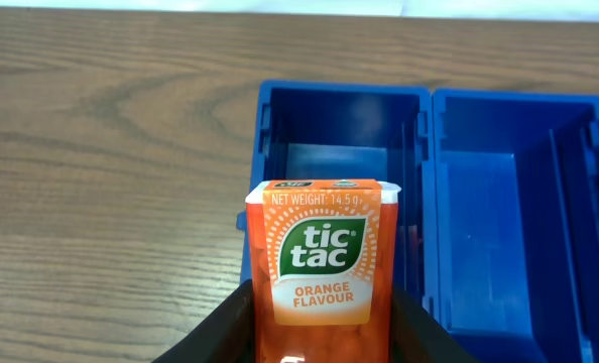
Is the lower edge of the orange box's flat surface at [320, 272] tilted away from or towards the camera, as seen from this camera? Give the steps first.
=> Normal (right, down, forward): [-0.07, 0.16, -0.98]
Result: Away from the camera.
